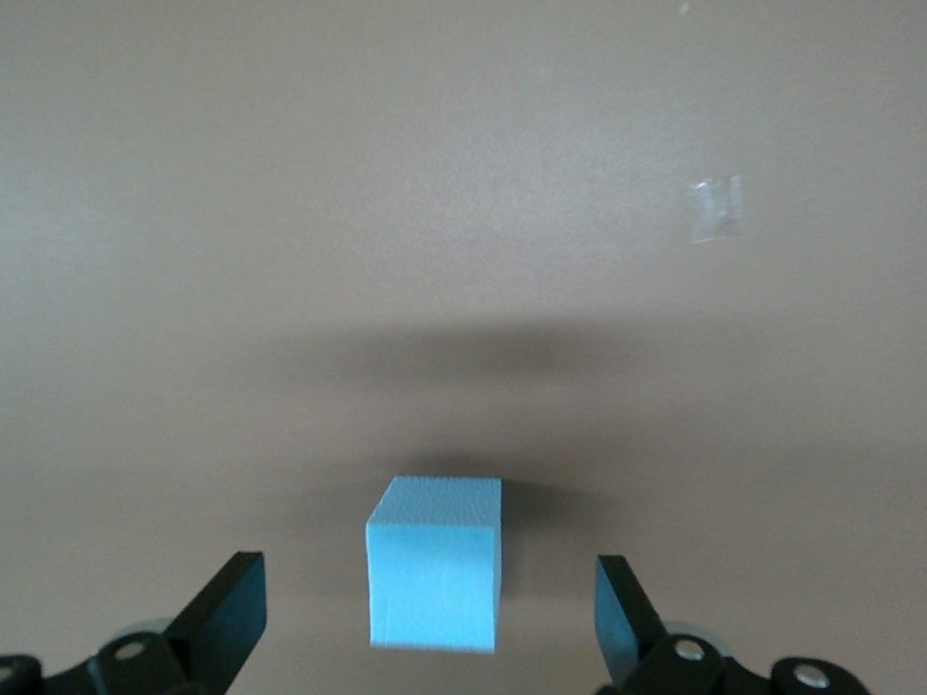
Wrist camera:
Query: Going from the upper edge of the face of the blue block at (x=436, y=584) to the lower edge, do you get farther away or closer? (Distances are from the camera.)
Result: Farther away.
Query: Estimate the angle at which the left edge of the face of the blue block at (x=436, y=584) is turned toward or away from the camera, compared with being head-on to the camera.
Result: Away from the camera by 9 deg.
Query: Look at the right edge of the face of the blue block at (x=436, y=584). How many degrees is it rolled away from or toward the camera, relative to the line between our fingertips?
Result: Toward the camera by 5 deg.
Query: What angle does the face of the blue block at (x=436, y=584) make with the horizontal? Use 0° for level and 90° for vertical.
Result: 2 deg.
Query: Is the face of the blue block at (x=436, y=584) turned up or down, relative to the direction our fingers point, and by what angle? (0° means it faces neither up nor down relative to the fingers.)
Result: Down by 4 deg.
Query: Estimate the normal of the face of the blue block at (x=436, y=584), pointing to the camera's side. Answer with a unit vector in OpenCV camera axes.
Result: x=-0.10, y=0.15, z=-0.98
